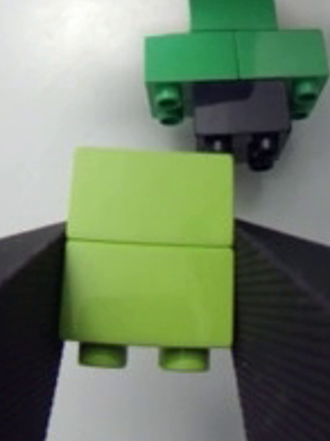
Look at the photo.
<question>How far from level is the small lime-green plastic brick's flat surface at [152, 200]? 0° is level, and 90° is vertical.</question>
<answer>3°</answer>
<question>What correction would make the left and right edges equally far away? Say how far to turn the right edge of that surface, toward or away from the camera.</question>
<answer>turn it away from the camera by 1°</answer>
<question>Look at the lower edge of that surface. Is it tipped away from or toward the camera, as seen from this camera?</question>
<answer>toward</answer>
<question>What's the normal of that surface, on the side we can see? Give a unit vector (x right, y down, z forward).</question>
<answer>[0.00, -0.20, -0.98]</answer>
